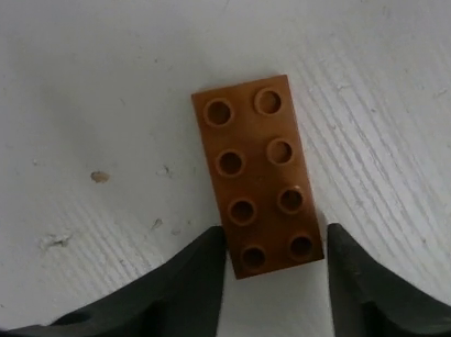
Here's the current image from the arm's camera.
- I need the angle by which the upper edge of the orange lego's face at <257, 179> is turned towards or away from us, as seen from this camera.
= Towards by 7 degrees
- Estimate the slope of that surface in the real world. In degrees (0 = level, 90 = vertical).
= 2 degrees
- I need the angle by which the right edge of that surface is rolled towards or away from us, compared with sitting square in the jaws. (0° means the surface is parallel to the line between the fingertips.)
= Away by 6 degrees
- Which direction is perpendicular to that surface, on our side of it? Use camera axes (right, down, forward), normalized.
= (-0.04, 0.10, -0.99)
